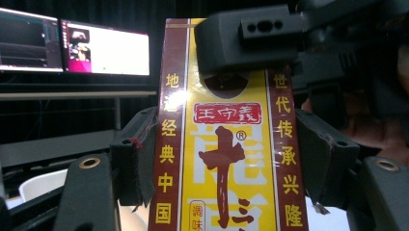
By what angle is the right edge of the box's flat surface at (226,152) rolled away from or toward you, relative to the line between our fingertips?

2° toward

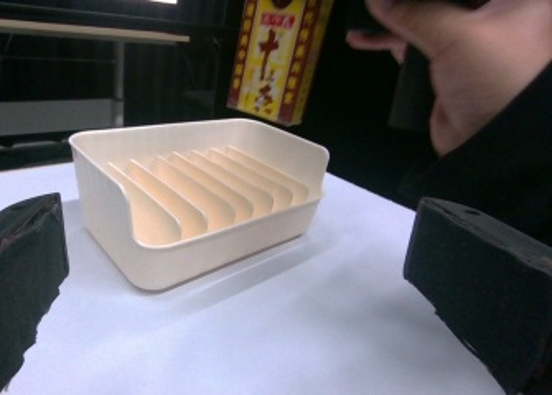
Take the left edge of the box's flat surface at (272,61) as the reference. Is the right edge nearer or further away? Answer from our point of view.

nearer

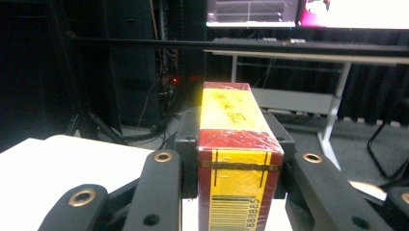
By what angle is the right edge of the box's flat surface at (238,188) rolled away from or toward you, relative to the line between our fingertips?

1° away

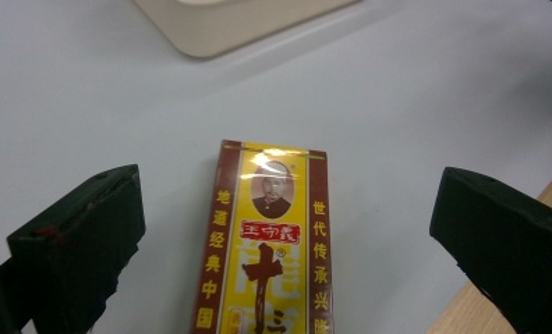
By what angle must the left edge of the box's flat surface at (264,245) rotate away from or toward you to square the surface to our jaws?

turn it 5° away from me

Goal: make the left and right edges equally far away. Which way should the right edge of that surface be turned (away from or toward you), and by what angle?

turn it 6° toward me

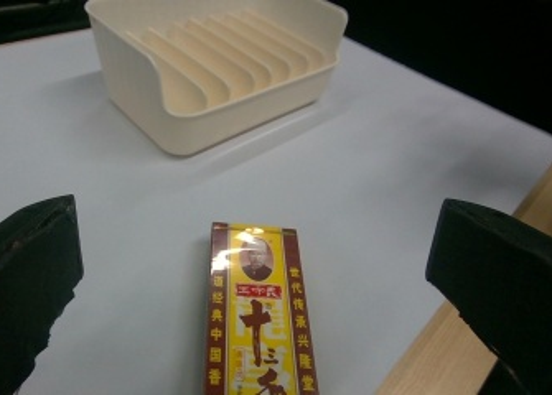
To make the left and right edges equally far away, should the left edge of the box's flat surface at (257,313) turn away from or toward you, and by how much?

turn it 12° away from me

